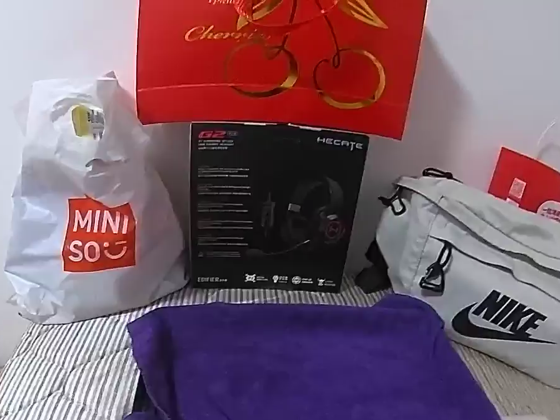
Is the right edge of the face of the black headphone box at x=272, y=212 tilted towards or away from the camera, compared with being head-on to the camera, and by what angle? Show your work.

Normal (right, down, forward): x=0.08, y=0.30, z=-0.95
Result: 4 deg away from the camera

